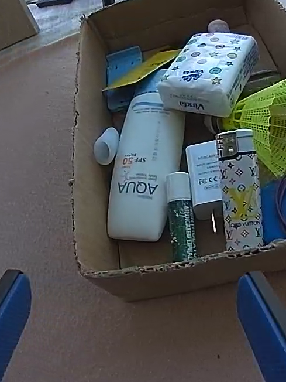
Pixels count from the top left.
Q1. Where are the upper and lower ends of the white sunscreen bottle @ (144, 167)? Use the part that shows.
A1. (161, 93) and (127, 242)

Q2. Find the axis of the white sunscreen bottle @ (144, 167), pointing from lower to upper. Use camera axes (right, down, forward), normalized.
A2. [0.20, -0.90, 0.38]

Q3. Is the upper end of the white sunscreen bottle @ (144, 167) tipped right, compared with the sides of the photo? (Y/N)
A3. Y

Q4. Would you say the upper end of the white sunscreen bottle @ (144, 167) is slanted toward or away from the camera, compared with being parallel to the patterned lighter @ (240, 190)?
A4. Away

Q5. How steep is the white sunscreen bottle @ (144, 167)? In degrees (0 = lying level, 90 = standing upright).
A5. 3°

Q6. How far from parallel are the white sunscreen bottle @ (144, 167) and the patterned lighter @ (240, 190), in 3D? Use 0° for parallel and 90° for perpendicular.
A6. 28°

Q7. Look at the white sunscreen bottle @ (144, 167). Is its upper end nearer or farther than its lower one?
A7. Farther

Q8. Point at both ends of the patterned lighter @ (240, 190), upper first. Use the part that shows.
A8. (233, 130) and (244, 250)

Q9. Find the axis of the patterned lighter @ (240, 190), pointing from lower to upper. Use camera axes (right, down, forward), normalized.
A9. [-0.09, -1.00, 0.01]

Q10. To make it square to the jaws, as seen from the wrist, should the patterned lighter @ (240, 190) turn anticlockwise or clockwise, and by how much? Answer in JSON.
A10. {"turn": "clockwise", "degrees": 5}

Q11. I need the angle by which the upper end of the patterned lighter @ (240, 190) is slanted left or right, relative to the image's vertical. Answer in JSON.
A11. {"direction": "left", "degrees": 5}

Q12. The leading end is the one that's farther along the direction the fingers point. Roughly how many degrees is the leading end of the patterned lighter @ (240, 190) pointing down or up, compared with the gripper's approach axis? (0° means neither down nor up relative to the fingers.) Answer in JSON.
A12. {"direction": "up", "degrees": 73}

